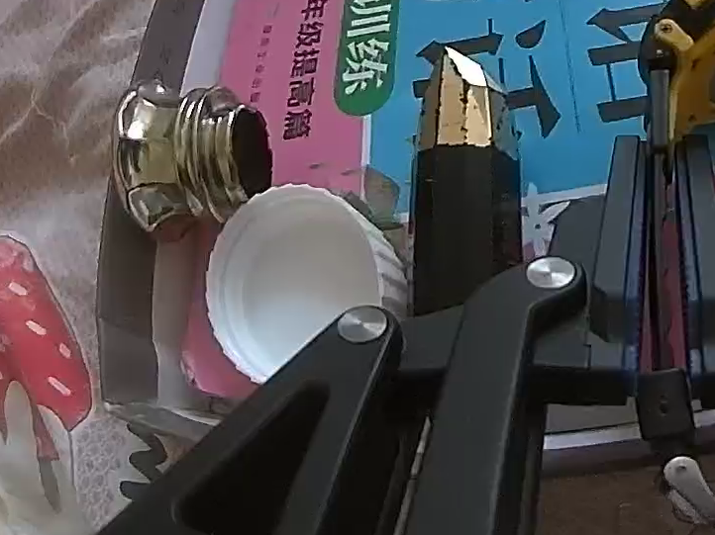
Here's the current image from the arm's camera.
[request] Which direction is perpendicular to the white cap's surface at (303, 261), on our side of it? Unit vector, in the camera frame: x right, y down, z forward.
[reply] (-0.43, -0.08, -0.90)
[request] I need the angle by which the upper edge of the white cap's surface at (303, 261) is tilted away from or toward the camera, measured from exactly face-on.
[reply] away from the camera by 6°
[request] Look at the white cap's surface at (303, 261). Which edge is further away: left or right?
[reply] the left edge
